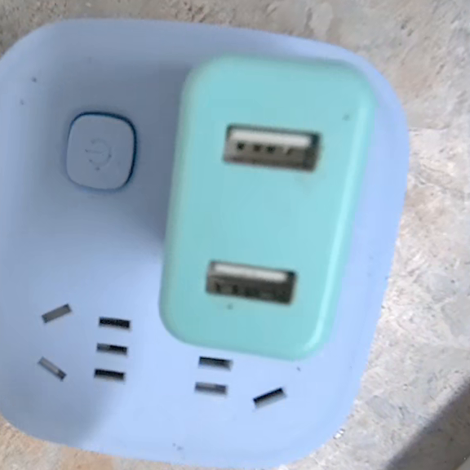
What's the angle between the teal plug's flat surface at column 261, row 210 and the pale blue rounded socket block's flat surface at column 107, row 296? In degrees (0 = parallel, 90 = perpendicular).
5°
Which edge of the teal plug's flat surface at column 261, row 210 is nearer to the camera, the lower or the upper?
The upper edge
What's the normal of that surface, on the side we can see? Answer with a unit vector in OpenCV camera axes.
[0.05, 0.23, -0.97]
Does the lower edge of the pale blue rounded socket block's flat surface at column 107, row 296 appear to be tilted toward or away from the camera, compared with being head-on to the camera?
Away from the camera
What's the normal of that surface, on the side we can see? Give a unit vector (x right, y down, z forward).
[0.14, 0.22, -0.96]
